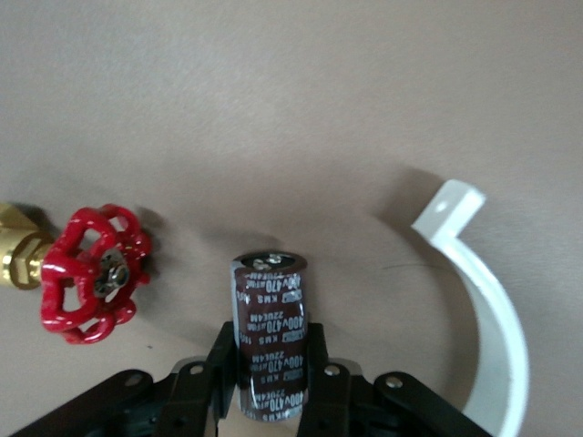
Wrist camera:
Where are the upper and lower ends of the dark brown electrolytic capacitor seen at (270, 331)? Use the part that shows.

(266, 251) and (275, 421)

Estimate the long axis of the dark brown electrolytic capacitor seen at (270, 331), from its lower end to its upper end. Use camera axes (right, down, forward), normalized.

[-0.05, -1.00, -0.08]

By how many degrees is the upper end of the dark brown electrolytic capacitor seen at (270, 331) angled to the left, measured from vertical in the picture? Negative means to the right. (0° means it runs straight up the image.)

3

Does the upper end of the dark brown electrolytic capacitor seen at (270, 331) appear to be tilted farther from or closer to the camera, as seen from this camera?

Closer to the camera.

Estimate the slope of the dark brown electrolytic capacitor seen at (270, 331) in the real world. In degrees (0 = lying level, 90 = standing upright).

6 deg.

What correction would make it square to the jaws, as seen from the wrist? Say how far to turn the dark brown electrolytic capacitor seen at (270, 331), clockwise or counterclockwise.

Turn it 1 deg clockwise.

